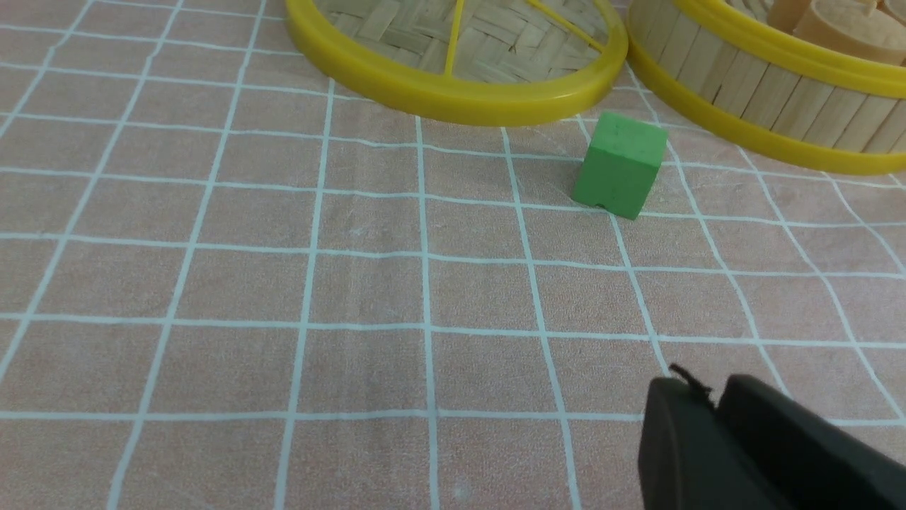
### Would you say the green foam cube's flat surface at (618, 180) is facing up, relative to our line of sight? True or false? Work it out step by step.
Normal (right, down, forward): x=-0.32, y=0.63, z=-0.70
Result: False

